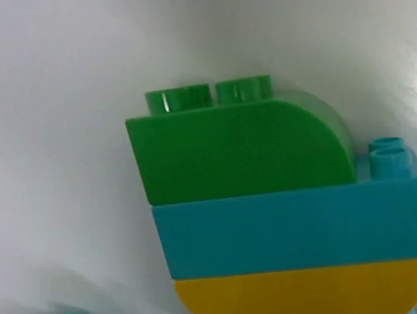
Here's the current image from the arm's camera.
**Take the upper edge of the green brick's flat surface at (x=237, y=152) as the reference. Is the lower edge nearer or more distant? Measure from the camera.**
More distant.

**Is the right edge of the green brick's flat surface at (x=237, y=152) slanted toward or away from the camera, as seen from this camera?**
Toward.

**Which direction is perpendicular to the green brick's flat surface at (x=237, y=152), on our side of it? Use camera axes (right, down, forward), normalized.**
x=-0.27, y=0.17, z=-0.95

